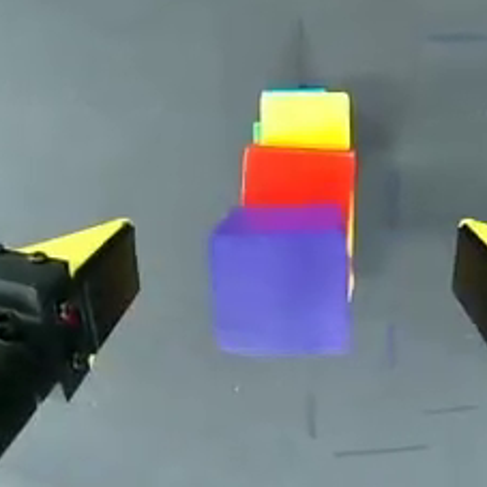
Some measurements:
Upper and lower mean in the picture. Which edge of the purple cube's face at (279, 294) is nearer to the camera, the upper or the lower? the upper edge
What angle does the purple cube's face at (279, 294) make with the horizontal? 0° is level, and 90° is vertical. 8 deg
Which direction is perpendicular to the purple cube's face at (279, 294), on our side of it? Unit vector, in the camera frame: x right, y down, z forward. [-0.10, 0.36, -0.93]
